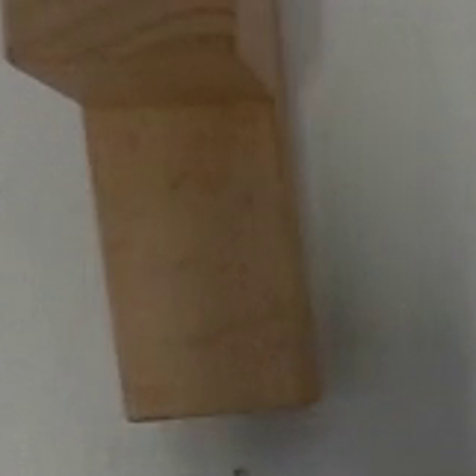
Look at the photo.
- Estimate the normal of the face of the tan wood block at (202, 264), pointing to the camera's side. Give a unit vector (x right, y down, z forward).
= x=-0.20, y=0.05, z=-0.98
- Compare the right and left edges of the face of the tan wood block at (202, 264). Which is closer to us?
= the right edge
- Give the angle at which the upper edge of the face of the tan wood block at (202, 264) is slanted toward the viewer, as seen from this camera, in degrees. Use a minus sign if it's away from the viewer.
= 4
